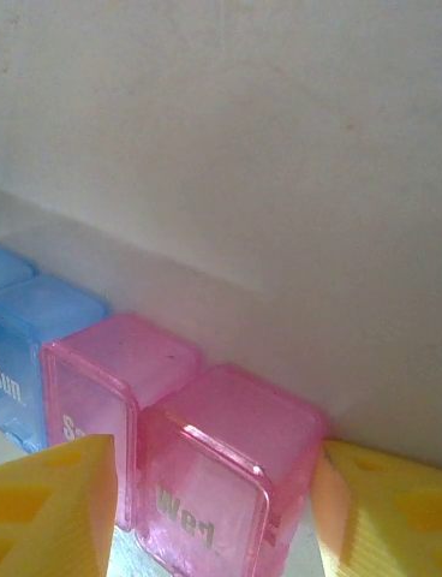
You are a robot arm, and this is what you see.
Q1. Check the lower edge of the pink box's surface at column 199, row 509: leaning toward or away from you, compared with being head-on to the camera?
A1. away

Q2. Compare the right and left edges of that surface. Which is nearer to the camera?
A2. right

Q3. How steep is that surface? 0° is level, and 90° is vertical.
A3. 2°

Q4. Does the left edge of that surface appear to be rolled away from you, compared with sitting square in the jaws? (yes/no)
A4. yes

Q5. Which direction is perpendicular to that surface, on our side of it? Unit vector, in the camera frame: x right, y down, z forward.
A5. [-0.56, 0.30, -0.77]

